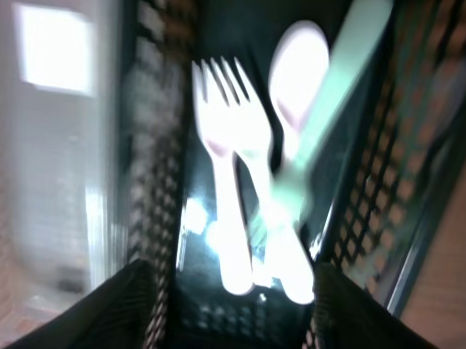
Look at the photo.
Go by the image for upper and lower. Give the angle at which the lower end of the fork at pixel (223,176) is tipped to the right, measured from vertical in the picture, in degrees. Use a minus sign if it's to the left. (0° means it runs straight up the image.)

9

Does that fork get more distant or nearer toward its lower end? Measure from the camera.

more distant

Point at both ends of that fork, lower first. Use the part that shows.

(242,294) and (205,61)

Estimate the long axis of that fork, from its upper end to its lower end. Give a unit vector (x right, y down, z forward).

(0.14, 0.93, 0.34)

